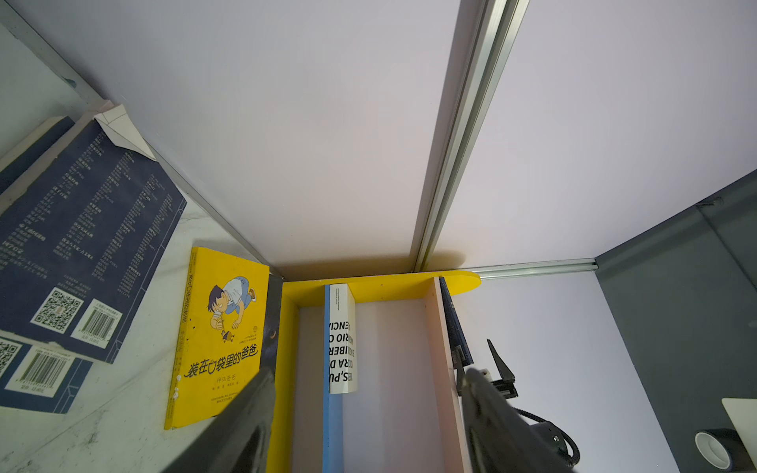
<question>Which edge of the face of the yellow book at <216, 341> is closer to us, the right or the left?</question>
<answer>left</answer>
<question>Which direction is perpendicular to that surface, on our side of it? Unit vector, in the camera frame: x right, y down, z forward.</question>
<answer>[0.96, -0.15, -0.25]</answer>
